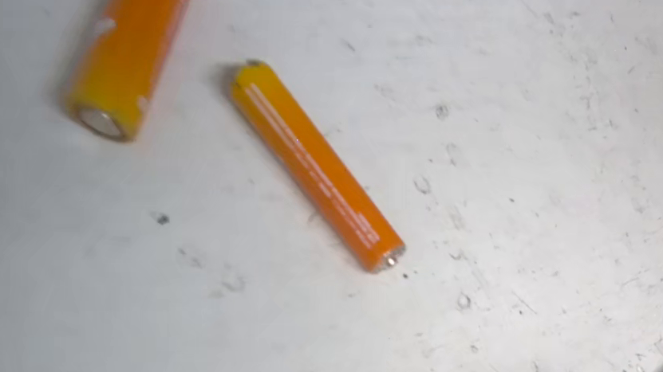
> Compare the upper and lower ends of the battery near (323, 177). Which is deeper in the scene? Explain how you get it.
Ends: upper (240, 68); lower (390, 267)
Axis, lower to upper (right, down, forward): x=-0.58, y=-0.75, z=0.31
Result: upper
